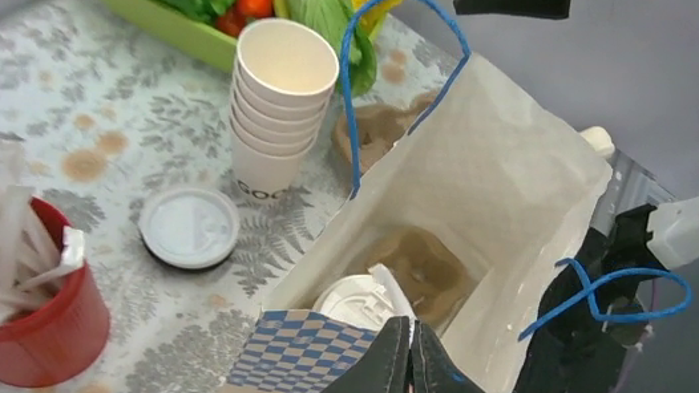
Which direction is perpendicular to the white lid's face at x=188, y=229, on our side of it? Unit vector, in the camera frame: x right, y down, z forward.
x=0.29, y=-0.51, z=-0.81
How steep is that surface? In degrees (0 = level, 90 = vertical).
2°.
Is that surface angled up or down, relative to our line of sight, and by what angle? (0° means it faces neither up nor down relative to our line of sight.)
Up by 27°.
